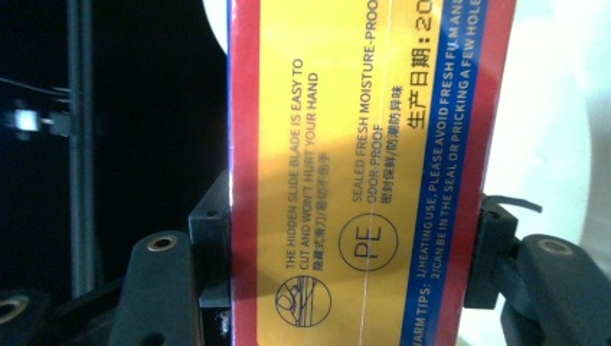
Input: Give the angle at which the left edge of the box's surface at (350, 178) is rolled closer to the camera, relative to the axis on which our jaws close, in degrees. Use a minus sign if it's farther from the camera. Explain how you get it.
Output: Normal (right, down, forward): (-0.01, 0.24, -0.97)
Line between the fingertips: (1.00, 0.01, 0.01)
Result: -1
